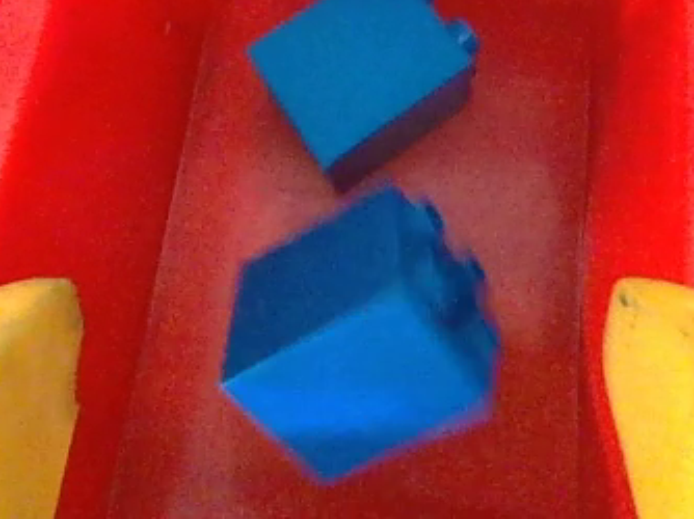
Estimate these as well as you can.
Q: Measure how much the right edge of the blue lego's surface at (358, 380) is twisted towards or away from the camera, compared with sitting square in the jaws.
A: away by 1°
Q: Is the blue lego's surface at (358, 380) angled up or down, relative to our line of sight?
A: down
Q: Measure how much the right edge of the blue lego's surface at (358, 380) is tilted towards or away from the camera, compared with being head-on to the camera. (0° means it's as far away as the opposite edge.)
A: away by 2°
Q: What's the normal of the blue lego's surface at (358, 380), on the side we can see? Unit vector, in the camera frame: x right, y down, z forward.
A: [0.01, 0.58, -0.82]
